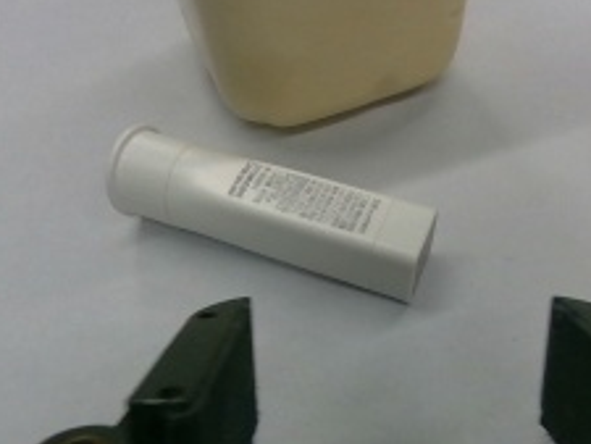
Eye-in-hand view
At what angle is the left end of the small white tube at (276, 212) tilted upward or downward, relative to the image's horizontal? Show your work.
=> Ends: left (111, 167); right (427, 254)
Result: 15° upward
